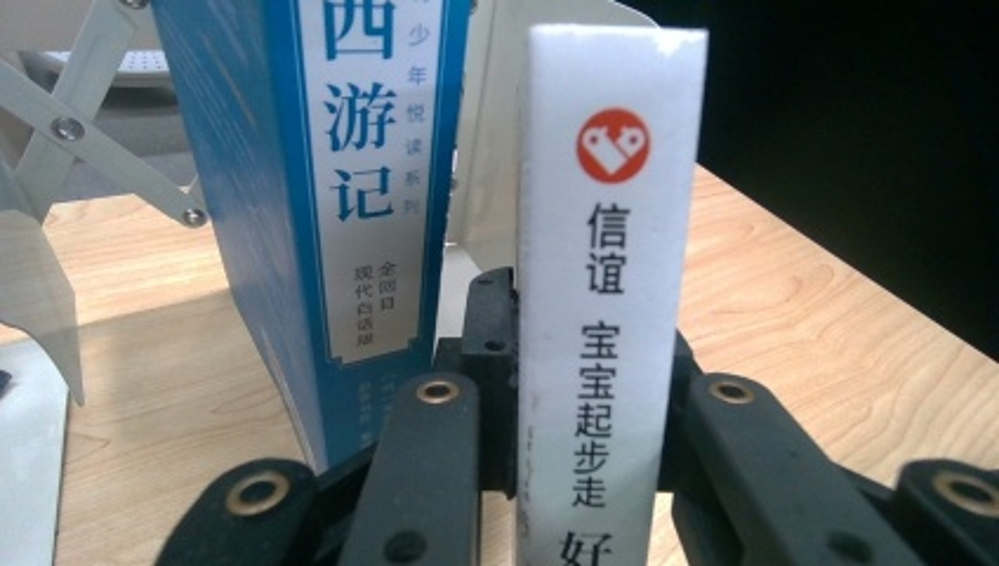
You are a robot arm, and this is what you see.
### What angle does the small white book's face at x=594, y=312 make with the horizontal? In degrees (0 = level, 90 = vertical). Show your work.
Normal (right, down, forward): x=-0.06, y=0.35, z=-0.93
Up: x=0.16, y=-0.74, z=-0.66
Result: 70°

